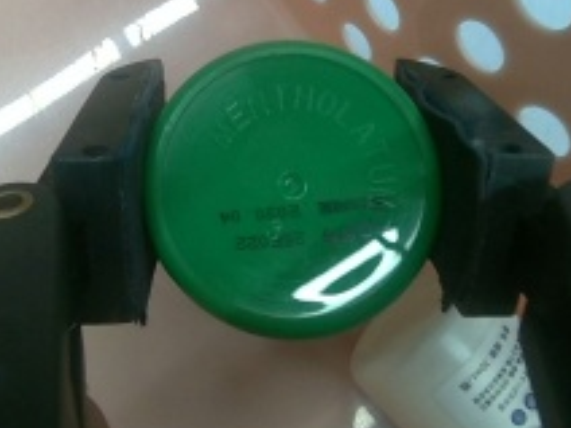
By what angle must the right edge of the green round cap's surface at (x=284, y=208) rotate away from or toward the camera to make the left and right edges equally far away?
turn it toward the camera by 1°

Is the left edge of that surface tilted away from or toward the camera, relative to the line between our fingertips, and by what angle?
away by 2°

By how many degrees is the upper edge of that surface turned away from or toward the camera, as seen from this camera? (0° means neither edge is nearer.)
away by 2°

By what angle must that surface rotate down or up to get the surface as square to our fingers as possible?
turn it down by 25°

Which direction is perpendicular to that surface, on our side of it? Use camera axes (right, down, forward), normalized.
x=0.02, y=-0.02, z=-1.00

